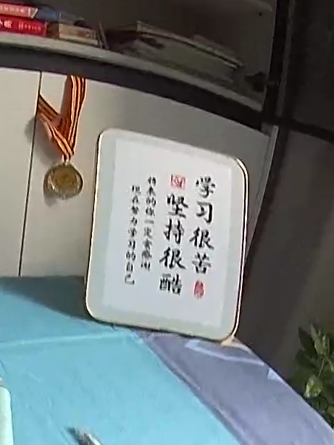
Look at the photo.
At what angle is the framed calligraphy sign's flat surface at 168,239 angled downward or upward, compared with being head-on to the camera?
up by 10 degrees
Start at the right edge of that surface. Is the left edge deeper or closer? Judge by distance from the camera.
closer
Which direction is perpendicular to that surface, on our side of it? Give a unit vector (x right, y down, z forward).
[0.34, -0.20, -0.92]
